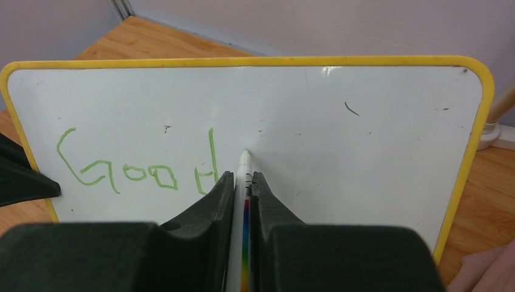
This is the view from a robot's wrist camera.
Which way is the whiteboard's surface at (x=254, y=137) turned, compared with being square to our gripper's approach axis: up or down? up
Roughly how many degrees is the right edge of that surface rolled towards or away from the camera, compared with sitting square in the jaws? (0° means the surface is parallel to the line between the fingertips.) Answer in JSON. {"direction": "towards", "degrees": 8}
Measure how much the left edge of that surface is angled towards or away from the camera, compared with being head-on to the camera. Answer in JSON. {"direction": "away", "degrees": 9}
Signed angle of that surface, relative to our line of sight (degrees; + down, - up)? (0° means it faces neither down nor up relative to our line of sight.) 19
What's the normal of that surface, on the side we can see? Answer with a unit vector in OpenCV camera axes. [-0.14, 0.35, -0.93]
